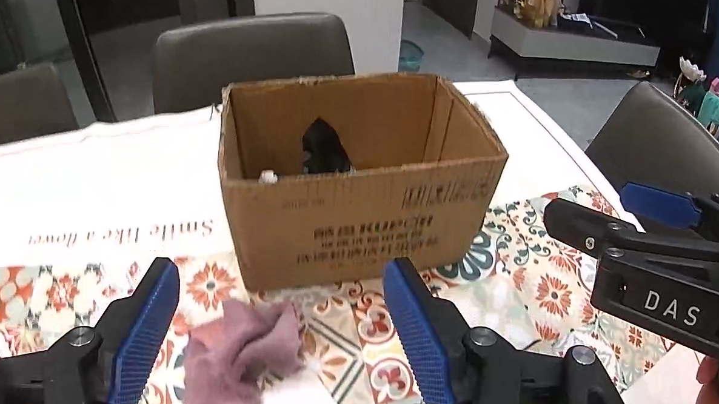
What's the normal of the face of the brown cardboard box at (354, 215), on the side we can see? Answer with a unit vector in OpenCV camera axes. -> x=0.21, y=0.72, z=-0.66
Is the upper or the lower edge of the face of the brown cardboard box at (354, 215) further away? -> lower
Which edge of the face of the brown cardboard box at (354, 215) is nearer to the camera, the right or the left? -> left
